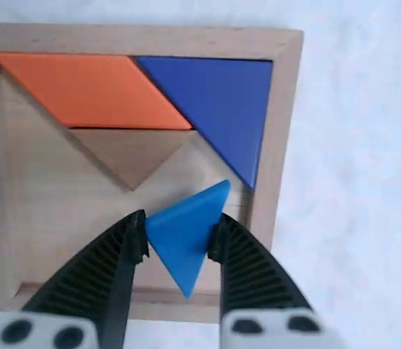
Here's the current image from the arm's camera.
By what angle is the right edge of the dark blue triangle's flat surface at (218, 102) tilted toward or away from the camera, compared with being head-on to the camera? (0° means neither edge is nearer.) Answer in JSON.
{"direction": "away", "degrees": 6}

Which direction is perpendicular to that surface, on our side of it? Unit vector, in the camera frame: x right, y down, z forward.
[0.05, 0.31, -0.95]

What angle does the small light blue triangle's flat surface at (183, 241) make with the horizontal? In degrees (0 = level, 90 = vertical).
11 degrees.

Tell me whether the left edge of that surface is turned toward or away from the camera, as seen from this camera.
Toward.

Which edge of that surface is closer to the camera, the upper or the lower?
The upper edge.

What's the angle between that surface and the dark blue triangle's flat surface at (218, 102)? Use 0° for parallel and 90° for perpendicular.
11 degrees.

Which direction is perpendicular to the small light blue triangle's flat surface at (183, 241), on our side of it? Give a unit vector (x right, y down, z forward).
[0.22, 0.38, -0.90]

